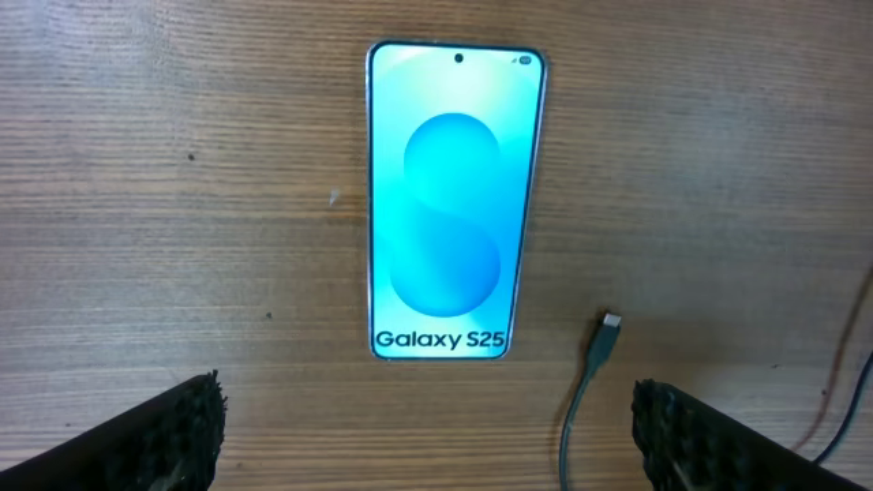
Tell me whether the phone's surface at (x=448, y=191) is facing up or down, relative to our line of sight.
down
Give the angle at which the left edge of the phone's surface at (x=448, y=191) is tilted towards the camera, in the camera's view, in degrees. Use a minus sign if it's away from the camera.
7
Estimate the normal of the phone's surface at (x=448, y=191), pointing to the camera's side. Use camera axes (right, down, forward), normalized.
(0.10, 0.39, -0.92)
